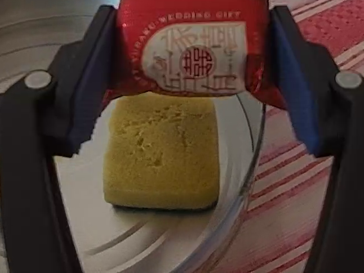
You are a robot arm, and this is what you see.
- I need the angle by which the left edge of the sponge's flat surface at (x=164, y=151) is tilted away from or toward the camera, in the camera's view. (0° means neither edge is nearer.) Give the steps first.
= Normal (right, down, forward): (-0.06, -0.54, -0.84)
Result: 6° away from the camera
